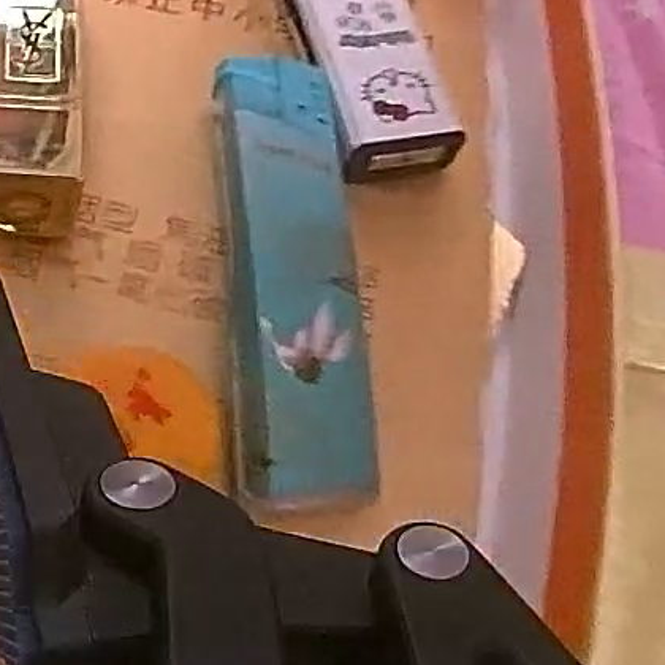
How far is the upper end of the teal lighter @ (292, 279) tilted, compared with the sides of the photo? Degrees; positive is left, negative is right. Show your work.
Ends: upper (263, 50); lower (304, 509)
Result: 5
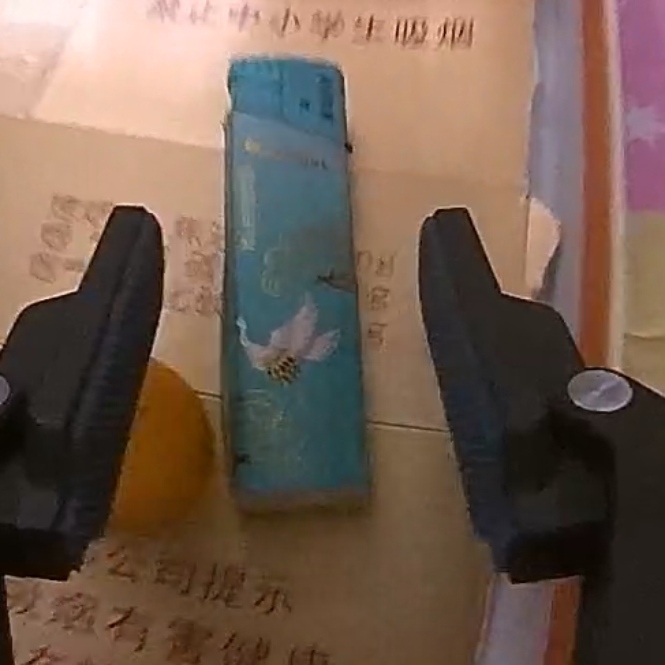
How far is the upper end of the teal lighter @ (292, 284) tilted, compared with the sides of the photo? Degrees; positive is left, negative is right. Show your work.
Ends: upper (290, 56); lower (294, 511)
Result: 1
